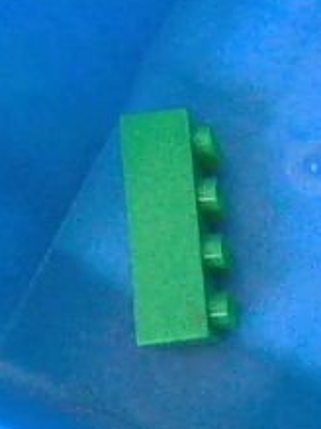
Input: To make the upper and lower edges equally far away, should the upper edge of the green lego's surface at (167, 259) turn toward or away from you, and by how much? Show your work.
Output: Normal (right, down, forward): x=-0.20, y=-0.16, z=-0.97
Result: Turn it 6° toward me.
